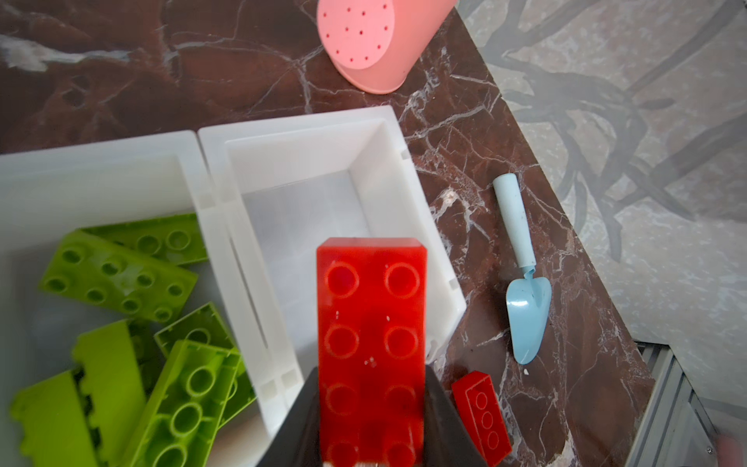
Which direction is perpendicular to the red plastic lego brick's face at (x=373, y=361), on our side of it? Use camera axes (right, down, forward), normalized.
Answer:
[0.01, 0.08, -1.00]
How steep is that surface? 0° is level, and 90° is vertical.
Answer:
28°
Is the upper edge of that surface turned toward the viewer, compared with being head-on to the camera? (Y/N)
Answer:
Y
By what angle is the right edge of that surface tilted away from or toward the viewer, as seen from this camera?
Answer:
1° away from the viewer
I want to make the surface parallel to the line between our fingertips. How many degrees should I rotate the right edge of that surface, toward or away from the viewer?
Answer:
0°
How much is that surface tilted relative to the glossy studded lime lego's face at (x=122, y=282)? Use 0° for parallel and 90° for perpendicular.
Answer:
27°
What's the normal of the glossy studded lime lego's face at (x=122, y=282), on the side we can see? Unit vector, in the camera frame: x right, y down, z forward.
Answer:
[0.45, 0.17, -0.87]
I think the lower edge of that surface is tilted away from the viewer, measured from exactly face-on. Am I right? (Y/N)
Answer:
Y
